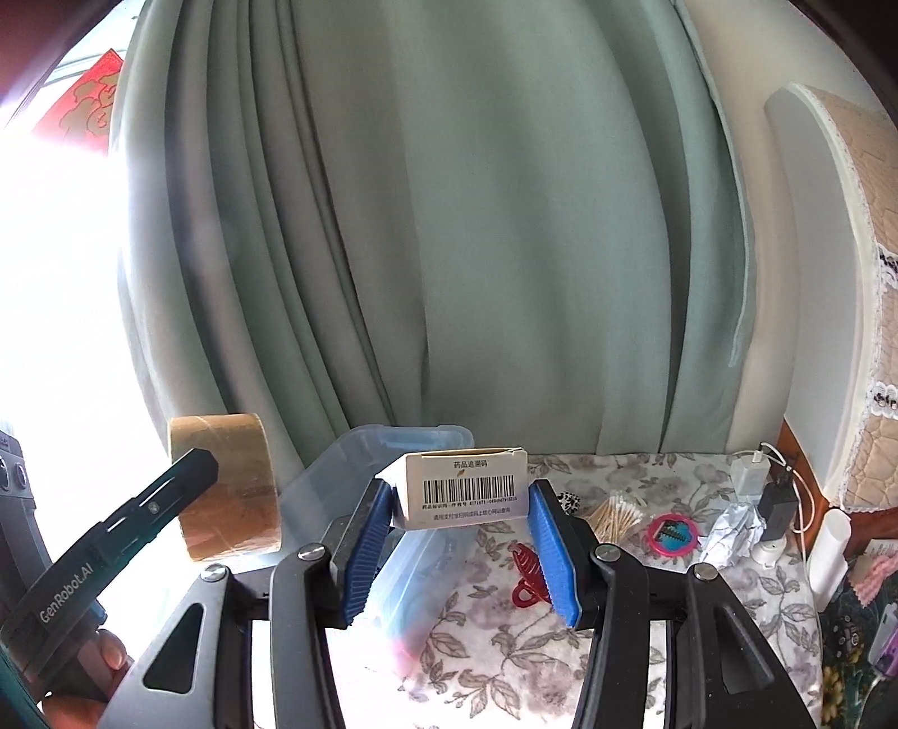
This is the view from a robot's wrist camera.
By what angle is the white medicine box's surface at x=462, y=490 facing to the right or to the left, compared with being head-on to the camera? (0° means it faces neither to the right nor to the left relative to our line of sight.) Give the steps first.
Normal (right, down, forward): [0.26, -0.17, -0.95]
Result: Right by 18 degrees
